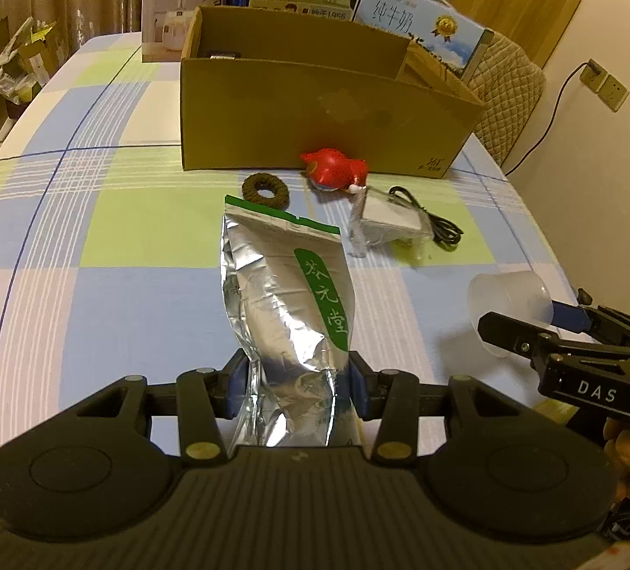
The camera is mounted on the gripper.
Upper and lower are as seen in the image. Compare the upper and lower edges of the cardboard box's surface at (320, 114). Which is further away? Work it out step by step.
Normal (right, down, forward): x=0.23, y=0.88, z=-0.43
Result: lower
